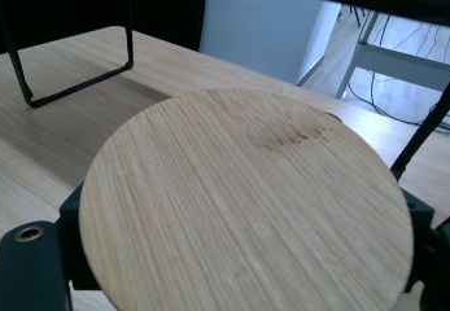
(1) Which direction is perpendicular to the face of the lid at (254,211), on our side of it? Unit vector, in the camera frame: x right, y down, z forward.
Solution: [0.05, -0.65, -0.76]
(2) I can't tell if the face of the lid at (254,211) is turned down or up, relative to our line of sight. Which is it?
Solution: Up
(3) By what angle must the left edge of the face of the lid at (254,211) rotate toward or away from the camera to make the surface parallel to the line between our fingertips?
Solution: Turn it 1° toward the camera
